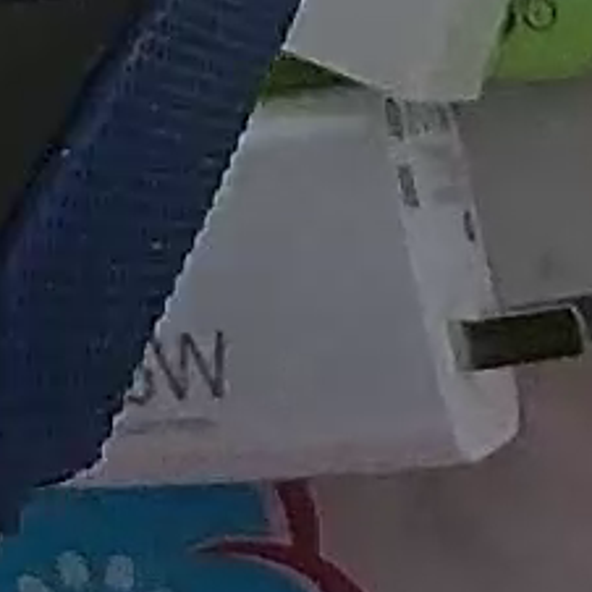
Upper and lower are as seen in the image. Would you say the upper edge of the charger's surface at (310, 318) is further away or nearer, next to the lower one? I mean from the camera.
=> Nearer.
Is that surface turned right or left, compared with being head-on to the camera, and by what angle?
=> 22° left.
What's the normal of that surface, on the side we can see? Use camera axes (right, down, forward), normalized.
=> [-0.37, 0.12, -0.92]
